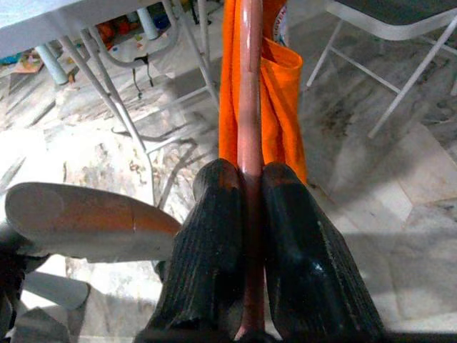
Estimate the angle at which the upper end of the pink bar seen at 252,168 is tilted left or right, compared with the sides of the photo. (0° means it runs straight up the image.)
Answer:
2 degrees left
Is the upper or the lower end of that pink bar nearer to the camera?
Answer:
lower
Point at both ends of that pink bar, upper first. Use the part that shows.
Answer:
247,0 and 257,338
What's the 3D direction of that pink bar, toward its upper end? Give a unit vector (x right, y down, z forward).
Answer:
x=0.01, y=-0.92, z=0.40
